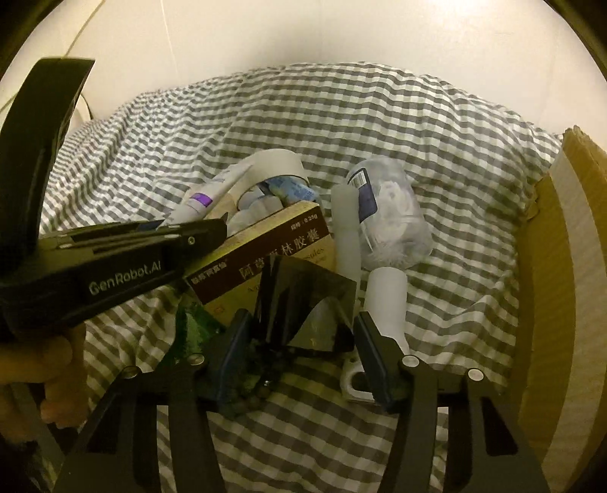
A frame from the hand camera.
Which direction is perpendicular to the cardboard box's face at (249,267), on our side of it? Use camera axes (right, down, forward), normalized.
(0.40, 0.21, -0.89)
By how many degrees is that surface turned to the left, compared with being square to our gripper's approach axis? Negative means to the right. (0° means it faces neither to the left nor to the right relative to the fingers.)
-23
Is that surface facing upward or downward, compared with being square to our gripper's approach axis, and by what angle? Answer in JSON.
{"direction": "none", "degrees": 0}
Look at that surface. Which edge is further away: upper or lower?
the lower edge
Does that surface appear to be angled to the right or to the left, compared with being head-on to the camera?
right
